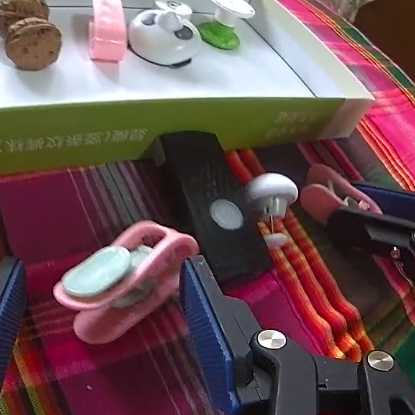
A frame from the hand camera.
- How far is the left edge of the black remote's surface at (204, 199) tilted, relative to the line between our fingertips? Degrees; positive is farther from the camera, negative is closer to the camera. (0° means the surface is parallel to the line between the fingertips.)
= -10
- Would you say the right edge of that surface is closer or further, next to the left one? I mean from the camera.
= further
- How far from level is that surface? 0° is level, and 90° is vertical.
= 1°
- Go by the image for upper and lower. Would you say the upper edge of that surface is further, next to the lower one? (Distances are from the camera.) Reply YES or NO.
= YES
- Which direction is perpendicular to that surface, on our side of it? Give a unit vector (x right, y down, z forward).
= (0.39, -0.56, -0.73)
